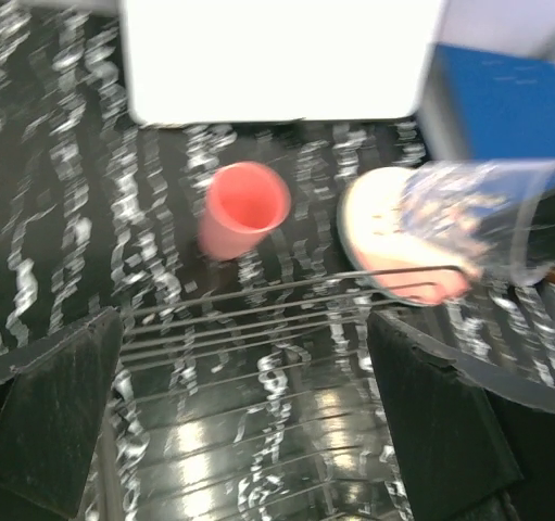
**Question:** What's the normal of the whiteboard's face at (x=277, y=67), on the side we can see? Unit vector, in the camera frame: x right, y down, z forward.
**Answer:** (0.35, 0.52, -0.78)

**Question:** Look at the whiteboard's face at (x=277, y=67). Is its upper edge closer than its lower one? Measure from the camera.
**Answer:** Yes

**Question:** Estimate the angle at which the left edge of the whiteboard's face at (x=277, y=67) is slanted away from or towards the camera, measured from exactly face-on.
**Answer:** Towards by 21 degrees

